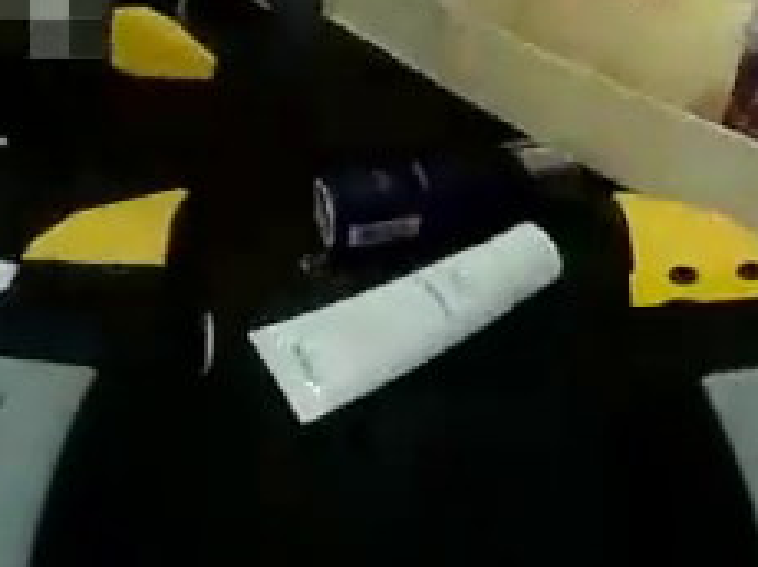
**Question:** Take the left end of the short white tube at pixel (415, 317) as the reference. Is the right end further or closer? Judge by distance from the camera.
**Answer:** Further

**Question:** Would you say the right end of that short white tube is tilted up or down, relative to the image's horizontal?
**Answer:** Up

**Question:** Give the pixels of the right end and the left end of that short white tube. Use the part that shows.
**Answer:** (553, 242) and (271, 379)

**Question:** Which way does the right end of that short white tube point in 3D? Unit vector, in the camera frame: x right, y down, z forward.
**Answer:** x=0.88, y=-0.44, z=0.18

